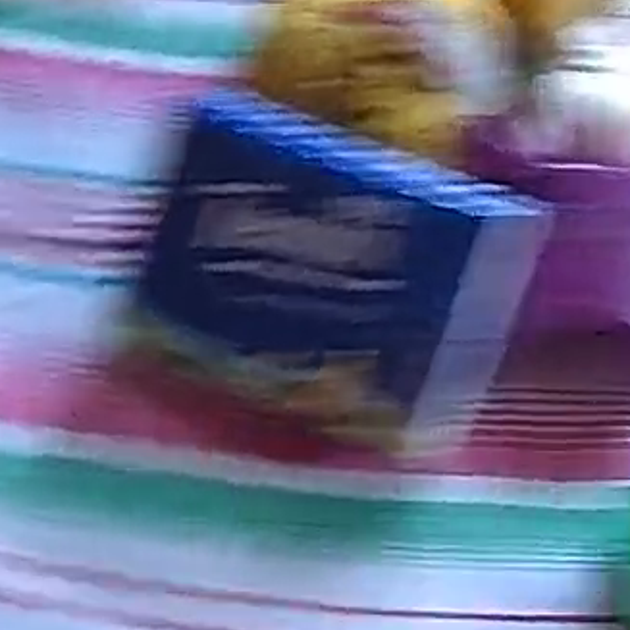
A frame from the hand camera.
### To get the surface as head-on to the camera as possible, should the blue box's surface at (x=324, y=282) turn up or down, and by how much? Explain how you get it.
Normal (right, down, forward): [-0.28, 0.30, -0.91]
Result: turn it up by 17 degrees

